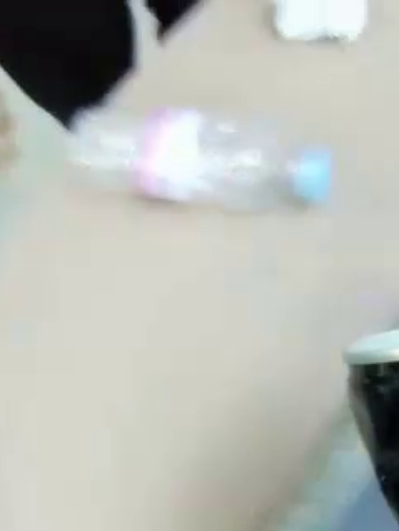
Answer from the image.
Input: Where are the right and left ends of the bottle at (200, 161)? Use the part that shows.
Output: (330, 181) and (70, 148)
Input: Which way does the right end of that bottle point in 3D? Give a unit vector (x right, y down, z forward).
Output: (0.99, 0.11, 0.07)
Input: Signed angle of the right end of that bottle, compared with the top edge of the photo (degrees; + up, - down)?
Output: -7
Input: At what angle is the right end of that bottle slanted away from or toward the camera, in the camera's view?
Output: Away by 3°
